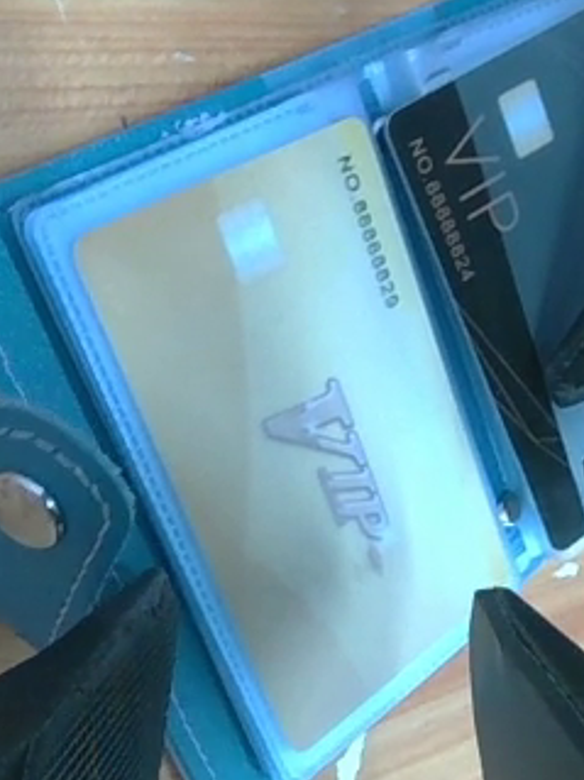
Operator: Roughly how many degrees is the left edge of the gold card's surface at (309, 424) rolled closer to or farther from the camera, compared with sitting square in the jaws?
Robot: Closer by 37°
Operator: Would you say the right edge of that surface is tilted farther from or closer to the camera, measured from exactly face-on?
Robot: Farther
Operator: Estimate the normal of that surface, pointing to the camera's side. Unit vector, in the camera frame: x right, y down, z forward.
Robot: x=0.57, y=0.02, z=-0.82
